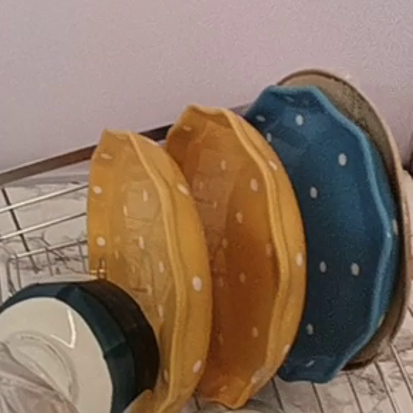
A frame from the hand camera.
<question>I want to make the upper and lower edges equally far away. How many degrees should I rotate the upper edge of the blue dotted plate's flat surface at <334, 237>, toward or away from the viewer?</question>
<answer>turn it 6° away from the viewer</answer>
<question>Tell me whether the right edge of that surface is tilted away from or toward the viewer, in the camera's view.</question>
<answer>toward</answer>
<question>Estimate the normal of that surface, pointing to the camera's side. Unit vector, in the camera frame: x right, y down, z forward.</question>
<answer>x=-0.90, y=0.06, z=-0.43</answer>
